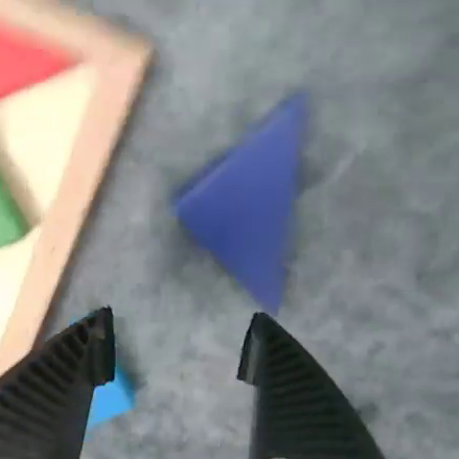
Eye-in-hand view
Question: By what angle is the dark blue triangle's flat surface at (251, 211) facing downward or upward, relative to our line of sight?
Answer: down by 16°

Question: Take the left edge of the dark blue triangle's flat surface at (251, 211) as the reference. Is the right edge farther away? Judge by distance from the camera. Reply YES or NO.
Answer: YES

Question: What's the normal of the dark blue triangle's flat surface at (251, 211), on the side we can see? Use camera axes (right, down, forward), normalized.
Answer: [0.20, 0.31, -0.93]

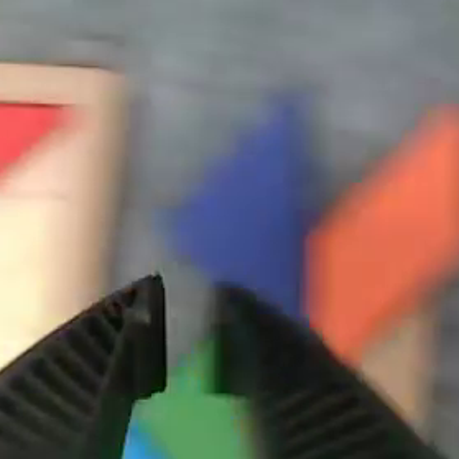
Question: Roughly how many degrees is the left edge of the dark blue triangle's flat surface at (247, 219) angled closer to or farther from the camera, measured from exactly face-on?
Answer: closer by 6°

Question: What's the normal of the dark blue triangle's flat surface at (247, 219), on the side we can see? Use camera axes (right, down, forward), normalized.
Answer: [0.08, -0.07, -0.99]

